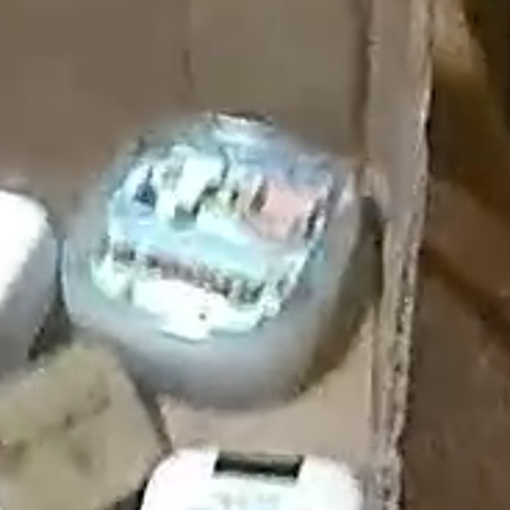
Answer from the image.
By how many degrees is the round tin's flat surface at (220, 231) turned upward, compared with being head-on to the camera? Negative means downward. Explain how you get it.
Normal (right, down, forward): [0.00, -0.56, -0.83]
Result: 35
